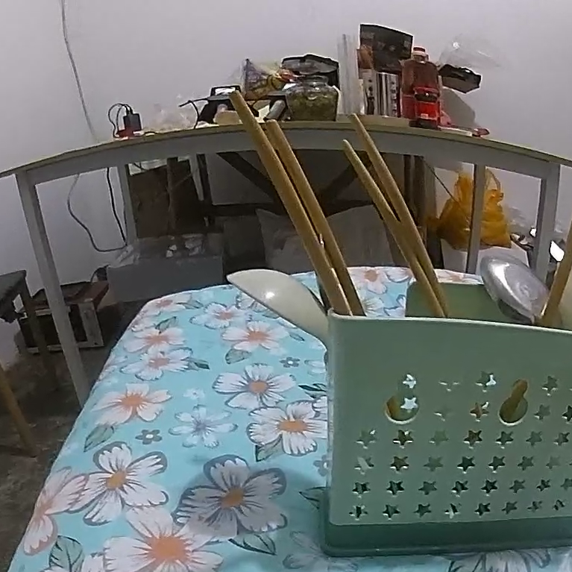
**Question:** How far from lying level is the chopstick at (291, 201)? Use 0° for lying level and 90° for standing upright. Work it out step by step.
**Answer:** Ends: lower (344, 316); upper (231, 92)
Axis, upper to lower (right, down, forward): (0.40, 0.85, 0.34)
Up: (-0.02, -0.94, -0.34)
Result: 67 deg

